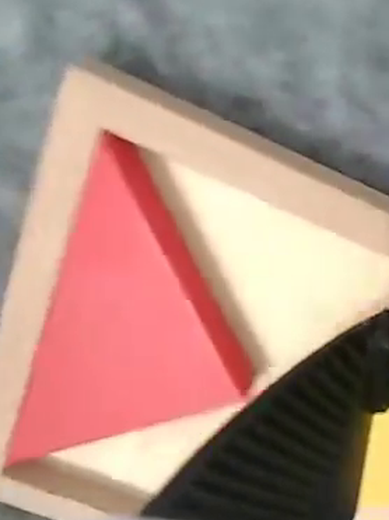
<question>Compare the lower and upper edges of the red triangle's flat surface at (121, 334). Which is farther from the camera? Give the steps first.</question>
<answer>Normal (right, down, forward): [-0.39, 0.44, -0.81]
Result: The lower edge</answer>
